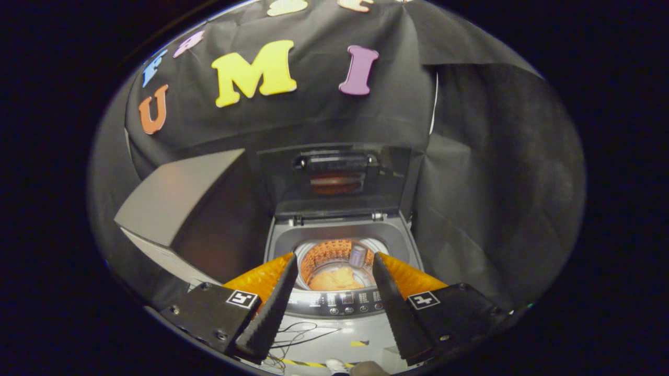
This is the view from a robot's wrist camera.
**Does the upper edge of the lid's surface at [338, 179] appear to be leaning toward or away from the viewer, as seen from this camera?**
Toward

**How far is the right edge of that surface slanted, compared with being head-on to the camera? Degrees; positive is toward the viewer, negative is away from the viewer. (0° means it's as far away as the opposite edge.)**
-3

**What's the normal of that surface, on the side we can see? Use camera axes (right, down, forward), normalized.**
[0.02, 0.55, -0.84]

